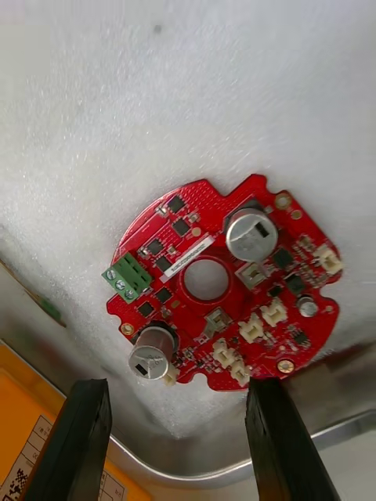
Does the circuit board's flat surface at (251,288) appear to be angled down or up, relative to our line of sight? Down
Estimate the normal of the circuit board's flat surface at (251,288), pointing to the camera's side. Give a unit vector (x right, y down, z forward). (-0.13, 0.27, -0.95)
